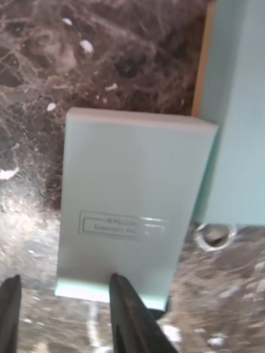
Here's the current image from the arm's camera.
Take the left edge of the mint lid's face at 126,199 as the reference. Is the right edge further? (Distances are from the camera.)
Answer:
Yes
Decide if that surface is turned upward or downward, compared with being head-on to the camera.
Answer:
Downward
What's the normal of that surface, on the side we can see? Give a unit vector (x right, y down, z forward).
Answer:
[0.20, 0.38, -0.90]
